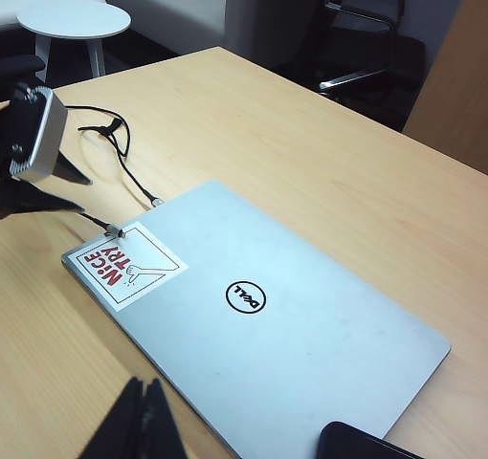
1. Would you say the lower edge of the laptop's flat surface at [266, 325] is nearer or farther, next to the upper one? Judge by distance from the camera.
nearer
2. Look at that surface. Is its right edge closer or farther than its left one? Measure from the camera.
farther
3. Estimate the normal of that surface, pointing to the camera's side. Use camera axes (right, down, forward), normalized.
[0.16, -0.72, -0.67]
